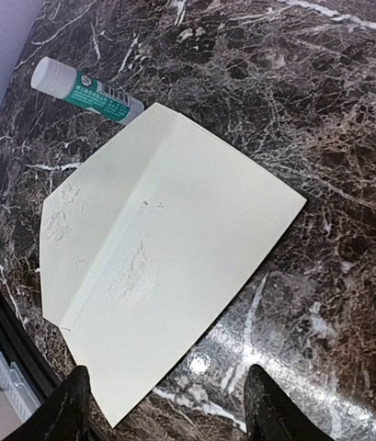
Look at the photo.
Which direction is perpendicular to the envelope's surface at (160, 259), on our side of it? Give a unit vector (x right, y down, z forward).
[-0.60, -0.15, -0.78]
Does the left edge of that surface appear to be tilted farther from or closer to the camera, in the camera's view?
farther
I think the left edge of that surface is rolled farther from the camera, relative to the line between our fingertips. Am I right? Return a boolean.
true
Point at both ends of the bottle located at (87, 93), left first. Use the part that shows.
(34, 70) and (140, 117)
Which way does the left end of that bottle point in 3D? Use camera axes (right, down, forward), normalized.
[-0.61, -0.13, -0.78]
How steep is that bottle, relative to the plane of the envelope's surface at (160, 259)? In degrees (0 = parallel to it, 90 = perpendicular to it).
89°
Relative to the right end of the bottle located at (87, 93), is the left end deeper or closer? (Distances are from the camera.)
closer
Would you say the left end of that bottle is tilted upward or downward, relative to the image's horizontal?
up
